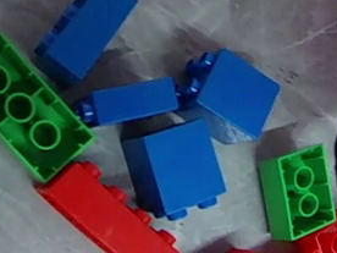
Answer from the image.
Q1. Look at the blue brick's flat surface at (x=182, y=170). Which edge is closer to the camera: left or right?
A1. Left

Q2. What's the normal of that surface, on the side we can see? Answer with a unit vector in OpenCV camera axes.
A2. [0.41, -0.09, -0.91]

